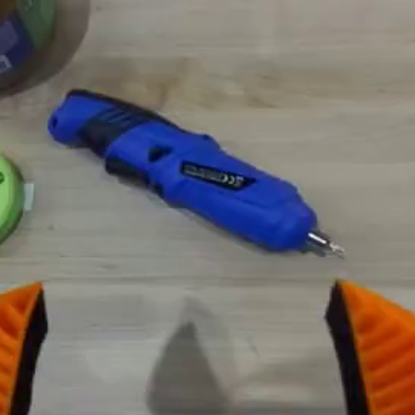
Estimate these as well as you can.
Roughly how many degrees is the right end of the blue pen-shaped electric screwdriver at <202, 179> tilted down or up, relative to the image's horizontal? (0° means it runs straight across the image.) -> 28 degrees down
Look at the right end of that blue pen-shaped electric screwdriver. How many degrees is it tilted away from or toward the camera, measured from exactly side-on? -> 20 degrees toward the camera
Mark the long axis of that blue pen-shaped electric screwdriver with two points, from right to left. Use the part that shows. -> <342, 254> and <58, 102>
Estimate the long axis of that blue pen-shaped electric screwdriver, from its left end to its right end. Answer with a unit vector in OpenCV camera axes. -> (0.84, 0.46, -0.28)
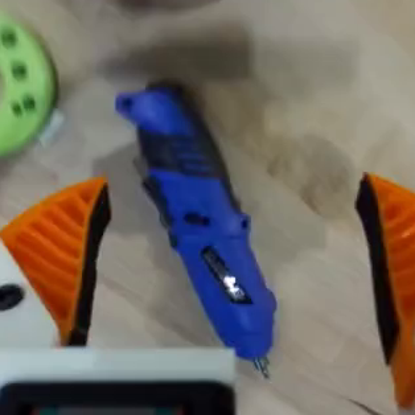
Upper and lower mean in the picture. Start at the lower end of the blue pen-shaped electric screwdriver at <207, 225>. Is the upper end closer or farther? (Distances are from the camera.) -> Closer
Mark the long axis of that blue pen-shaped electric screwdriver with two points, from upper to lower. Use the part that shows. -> <151, 83> and <265, 376>
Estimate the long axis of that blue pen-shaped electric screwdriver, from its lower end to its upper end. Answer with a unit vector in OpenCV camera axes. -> (-0.35, -0.90, -0.25)
